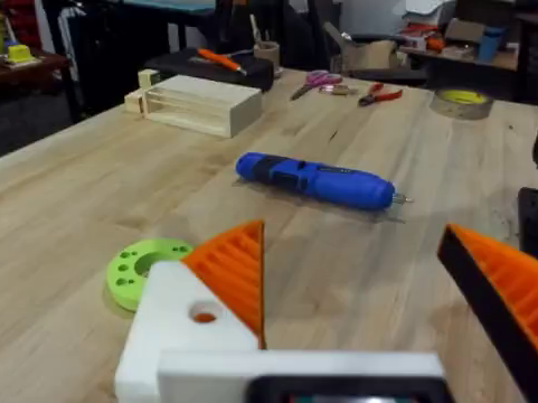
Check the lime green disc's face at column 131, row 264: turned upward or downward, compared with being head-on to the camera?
Upward
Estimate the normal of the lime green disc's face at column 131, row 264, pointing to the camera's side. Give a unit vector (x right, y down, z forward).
(0.04, -0.84, -0.55)
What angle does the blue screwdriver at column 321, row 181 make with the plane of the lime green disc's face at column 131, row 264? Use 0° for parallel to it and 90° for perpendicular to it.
3°
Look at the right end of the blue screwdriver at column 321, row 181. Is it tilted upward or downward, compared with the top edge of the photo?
Downward
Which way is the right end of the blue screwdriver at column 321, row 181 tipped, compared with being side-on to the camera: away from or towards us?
Towards us
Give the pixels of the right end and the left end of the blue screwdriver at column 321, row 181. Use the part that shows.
column 412, row 201 and column 236, row 163
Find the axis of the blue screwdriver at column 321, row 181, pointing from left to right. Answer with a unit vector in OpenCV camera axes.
(0.90, 0.22, -0.38)
